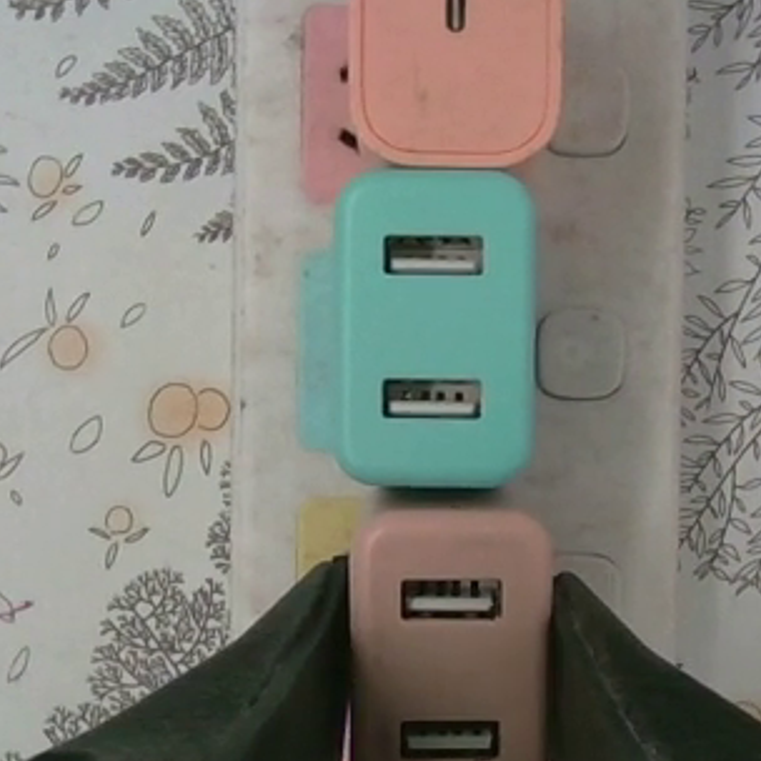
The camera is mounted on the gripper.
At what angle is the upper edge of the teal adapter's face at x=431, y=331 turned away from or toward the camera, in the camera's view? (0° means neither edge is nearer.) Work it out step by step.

Normal (right, down, forward): [-0.04, -0.06, -1.00]
Result: 6° away from the camera

